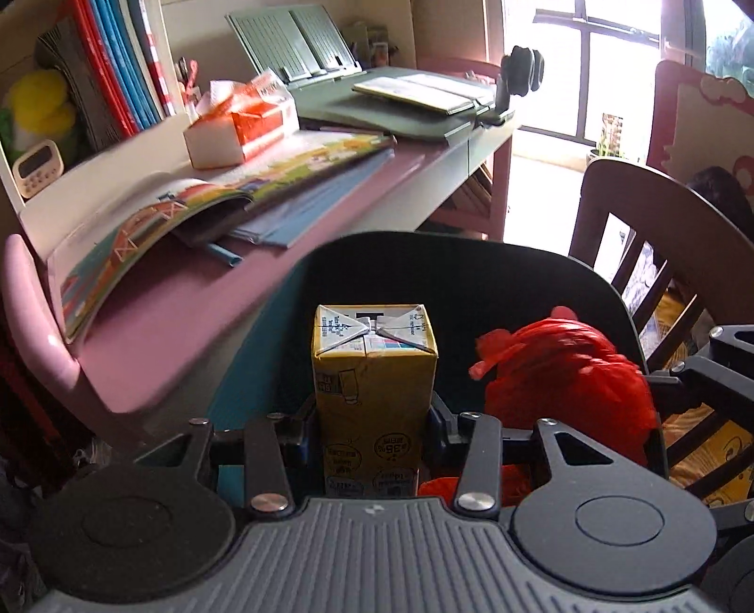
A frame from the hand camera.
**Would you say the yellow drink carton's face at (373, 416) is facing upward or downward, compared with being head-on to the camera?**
down

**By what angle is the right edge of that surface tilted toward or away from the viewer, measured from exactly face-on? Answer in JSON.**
{"direction": "away", "degrees": 1}

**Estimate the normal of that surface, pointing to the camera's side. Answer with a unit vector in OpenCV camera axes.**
[0.03, 0.34, -0.94]

